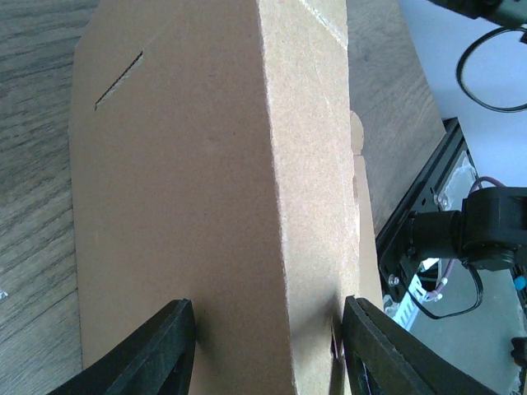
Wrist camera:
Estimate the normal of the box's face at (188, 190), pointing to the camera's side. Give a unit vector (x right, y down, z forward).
[-0.72, 0.03, -0.70]
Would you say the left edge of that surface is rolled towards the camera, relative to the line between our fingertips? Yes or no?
No.
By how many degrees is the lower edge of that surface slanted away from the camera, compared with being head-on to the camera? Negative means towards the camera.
2
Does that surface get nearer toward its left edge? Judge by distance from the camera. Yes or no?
No.
